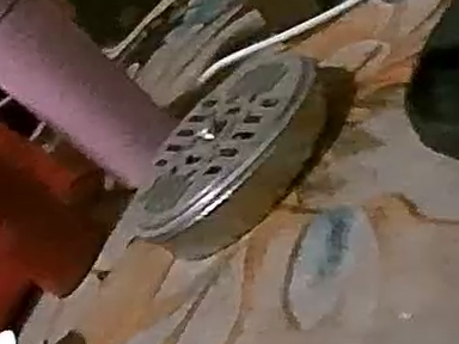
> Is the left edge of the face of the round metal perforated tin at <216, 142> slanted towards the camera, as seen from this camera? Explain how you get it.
Normal (right, down, forward): [-0.66, -0.62, -0.41]
Result: No.
